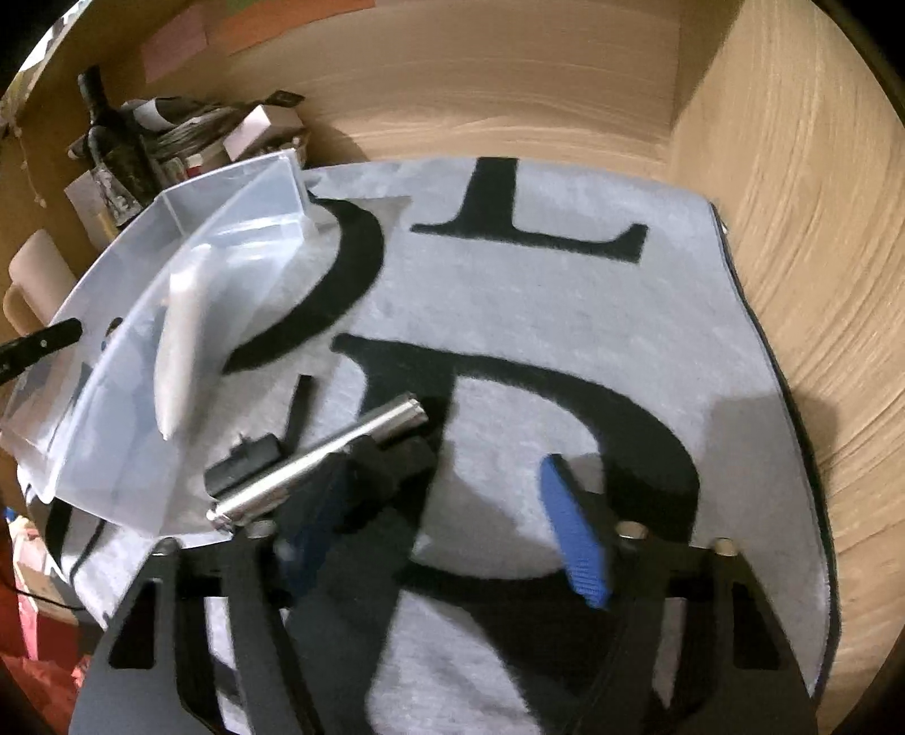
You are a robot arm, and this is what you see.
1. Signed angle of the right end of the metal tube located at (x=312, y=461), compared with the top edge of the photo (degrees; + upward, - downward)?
31
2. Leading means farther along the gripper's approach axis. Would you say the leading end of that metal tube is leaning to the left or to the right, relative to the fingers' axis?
right
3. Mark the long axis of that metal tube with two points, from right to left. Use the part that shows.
(x=416, y=397) and (x=210, y=523)
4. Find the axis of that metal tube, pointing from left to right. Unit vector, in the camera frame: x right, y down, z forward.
x=0.82, y=-0.50, z=0.27
